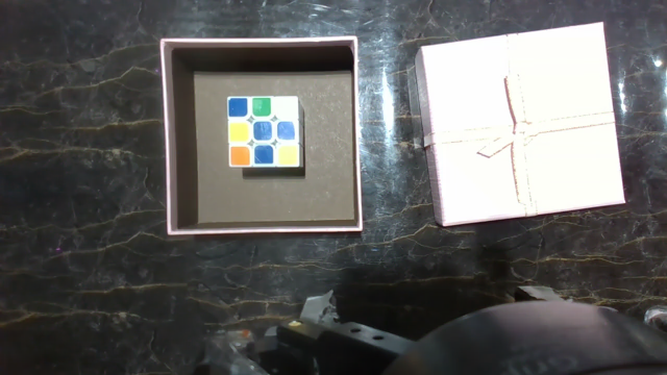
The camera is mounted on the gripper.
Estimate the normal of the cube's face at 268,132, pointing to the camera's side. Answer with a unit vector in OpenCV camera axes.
x=-0.01, y=0.01, z=-1.00
